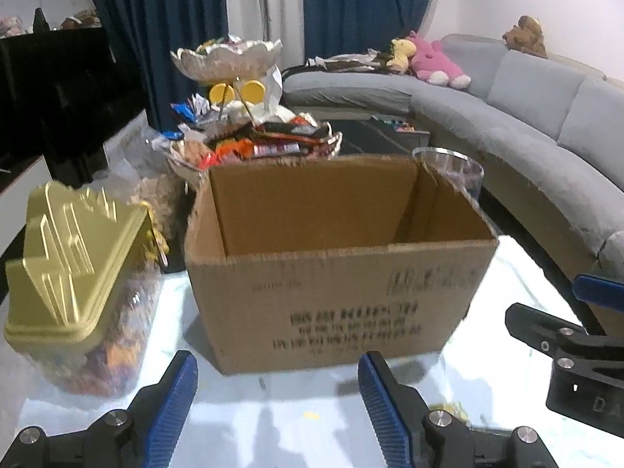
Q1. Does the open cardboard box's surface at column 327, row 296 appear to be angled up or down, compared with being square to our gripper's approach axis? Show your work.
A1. Normal (right, down, forward): [0.13, 0.60, -0.79]
Fingers: [-0.12, -0.14, 0.98]
Result: Down.

